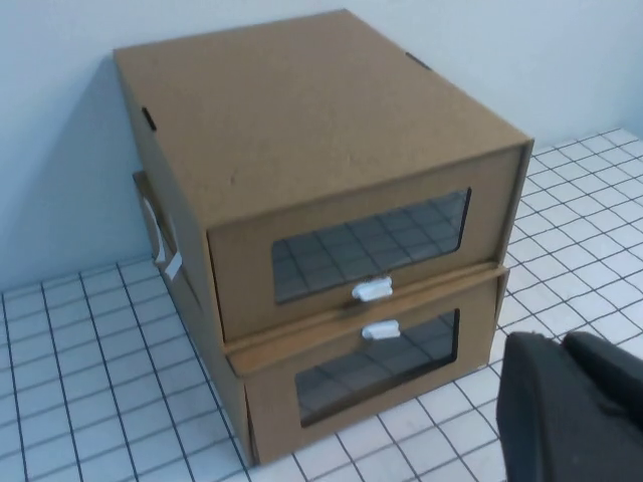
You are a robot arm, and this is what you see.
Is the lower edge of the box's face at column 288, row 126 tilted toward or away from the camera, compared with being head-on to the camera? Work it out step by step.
Normal (right, down, forward): [0.00, -0.76, -0.64]
Result: toward
